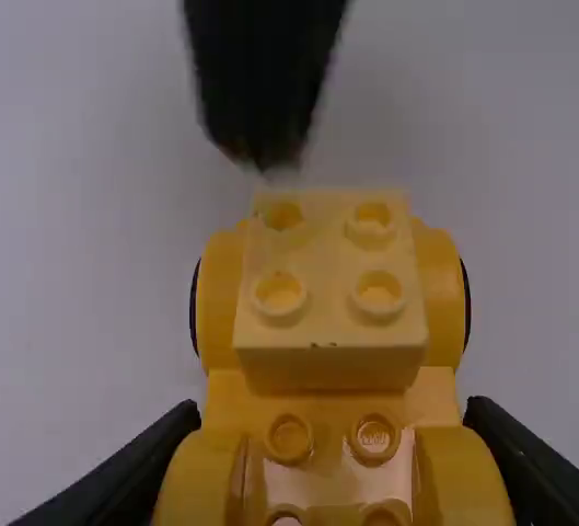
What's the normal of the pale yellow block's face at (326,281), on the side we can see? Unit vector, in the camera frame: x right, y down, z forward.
(-0.09, -0.53, -0.85)

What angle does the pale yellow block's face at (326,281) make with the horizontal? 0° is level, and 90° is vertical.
2 degrees

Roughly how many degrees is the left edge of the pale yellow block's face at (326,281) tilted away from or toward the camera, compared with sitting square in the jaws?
0 degrees

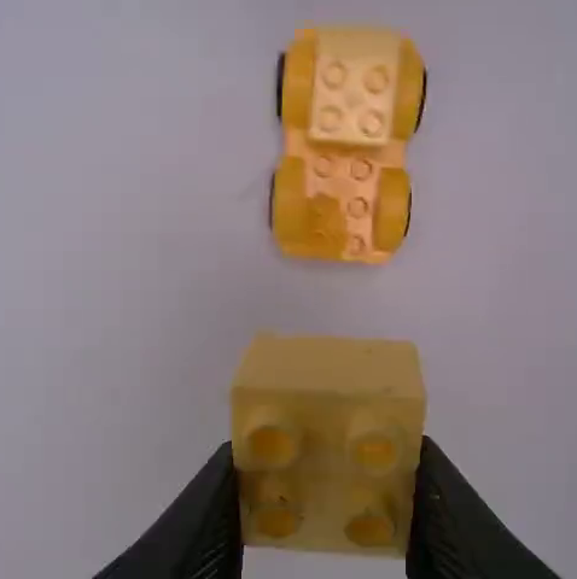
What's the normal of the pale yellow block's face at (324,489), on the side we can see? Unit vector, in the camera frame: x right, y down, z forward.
(-0.14, 0.27, -0.95)

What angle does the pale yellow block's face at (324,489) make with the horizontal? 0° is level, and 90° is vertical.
9 degrees

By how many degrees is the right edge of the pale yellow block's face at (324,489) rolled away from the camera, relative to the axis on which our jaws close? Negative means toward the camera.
-4

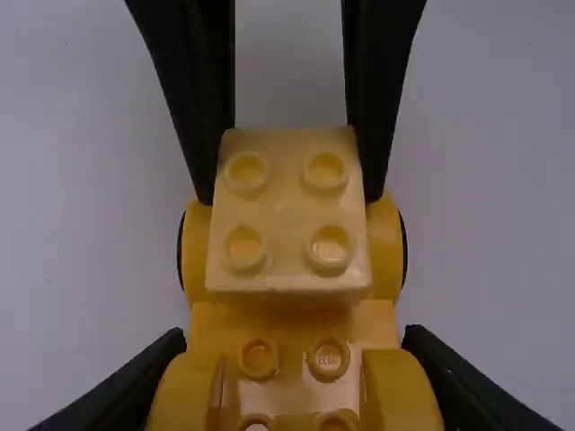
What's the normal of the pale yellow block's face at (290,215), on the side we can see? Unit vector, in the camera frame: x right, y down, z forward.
(-0.09, -0.43, -0.90)

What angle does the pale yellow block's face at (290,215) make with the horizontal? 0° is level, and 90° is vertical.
10 degrees

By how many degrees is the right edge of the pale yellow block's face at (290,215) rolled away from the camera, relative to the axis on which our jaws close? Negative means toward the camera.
-4

